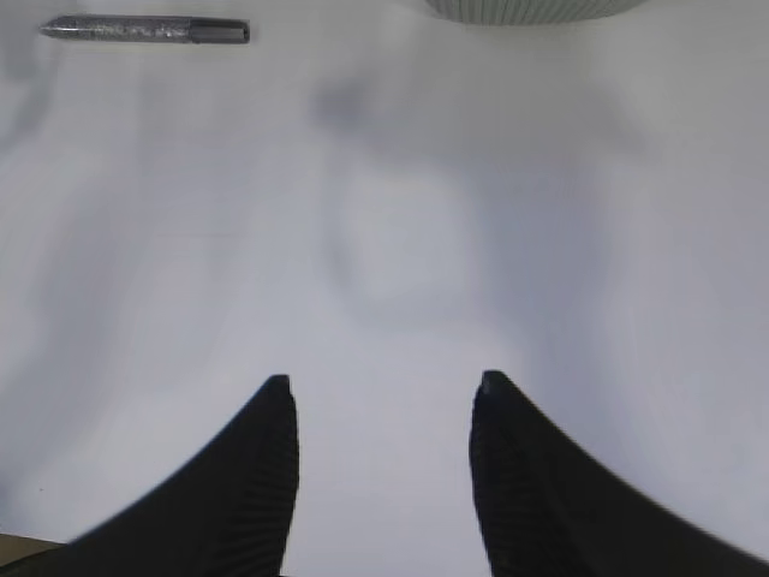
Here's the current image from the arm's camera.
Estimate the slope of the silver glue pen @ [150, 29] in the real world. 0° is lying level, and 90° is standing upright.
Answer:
1 degree
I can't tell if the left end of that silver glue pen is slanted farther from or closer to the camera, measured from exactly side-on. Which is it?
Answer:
farther
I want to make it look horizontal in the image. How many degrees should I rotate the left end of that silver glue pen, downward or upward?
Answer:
turn it down by 2 degrees
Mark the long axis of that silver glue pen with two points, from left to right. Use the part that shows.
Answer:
[40, 26] and [249, 32]
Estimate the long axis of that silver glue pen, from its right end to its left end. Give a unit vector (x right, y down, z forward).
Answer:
(-0.99, -0.08, 0.12)
